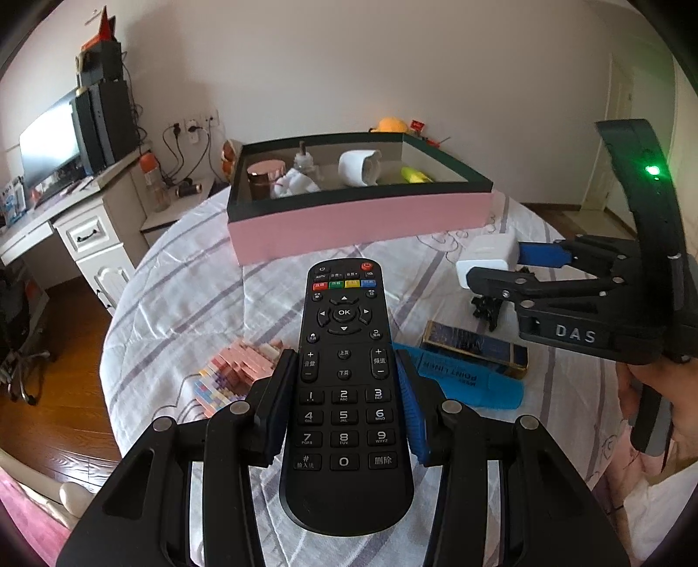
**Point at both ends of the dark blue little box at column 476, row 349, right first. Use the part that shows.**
column 529, row 364 and column 423, row 333

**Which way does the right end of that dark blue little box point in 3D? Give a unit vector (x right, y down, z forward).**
[0.92, 0.27, -0.29]

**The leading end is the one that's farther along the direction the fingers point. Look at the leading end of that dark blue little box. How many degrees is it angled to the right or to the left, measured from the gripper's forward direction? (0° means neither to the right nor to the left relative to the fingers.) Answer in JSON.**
{"direction": "left", "degrees": 67}

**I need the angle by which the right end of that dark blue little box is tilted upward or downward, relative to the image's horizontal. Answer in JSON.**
{"direction": "down", "degrees": 17}

